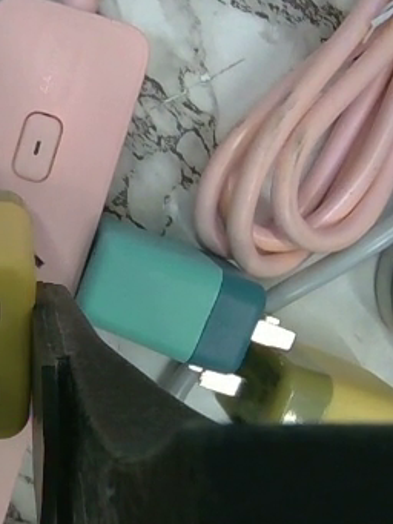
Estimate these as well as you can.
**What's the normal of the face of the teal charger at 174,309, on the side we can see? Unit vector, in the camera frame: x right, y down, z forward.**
[0.20, 0.20, -0.96]

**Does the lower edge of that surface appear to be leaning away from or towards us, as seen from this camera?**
Away.

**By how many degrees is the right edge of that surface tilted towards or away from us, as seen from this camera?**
10° away.

